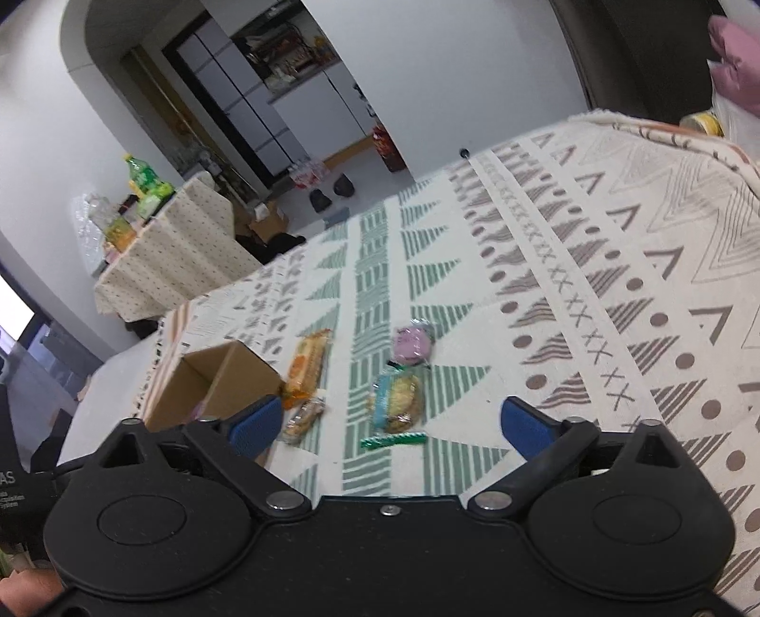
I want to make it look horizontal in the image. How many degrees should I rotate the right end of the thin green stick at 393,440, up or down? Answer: turn it down by 6°
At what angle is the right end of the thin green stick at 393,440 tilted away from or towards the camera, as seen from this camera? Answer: towards the camera by 29°
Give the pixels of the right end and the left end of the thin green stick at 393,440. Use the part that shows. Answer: 427,436 and 359,443
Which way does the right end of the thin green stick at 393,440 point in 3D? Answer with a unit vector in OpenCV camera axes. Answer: (0.85, -0.27, -0.45)
